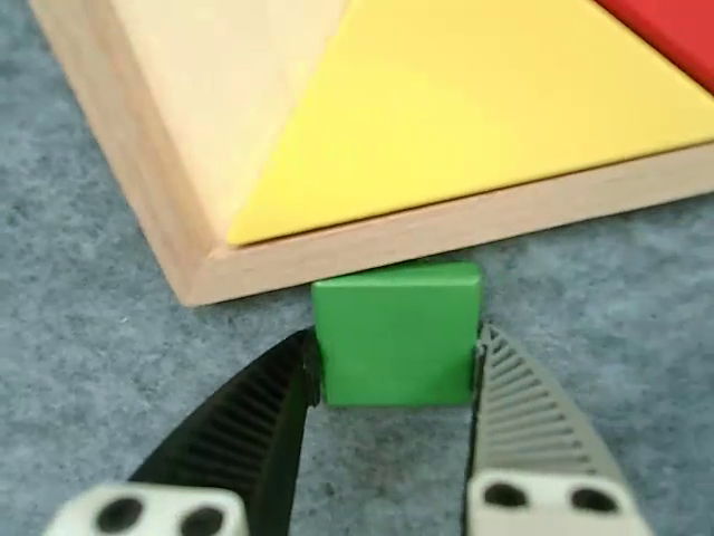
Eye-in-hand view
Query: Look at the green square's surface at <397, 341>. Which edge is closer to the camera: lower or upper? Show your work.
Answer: Normal (right, down, forward): (-0.06, 0.48, -0.88)
Result: Upper
